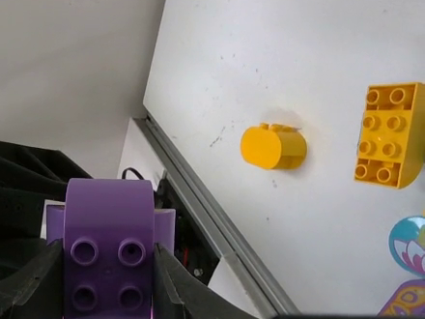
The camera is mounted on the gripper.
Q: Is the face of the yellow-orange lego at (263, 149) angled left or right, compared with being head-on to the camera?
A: left
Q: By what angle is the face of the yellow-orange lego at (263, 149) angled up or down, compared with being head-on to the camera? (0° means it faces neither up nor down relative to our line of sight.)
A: up by 3 deg
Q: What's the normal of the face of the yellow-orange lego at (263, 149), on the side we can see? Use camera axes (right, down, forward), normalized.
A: x=-0.84, y=-0.01, z=-0.55
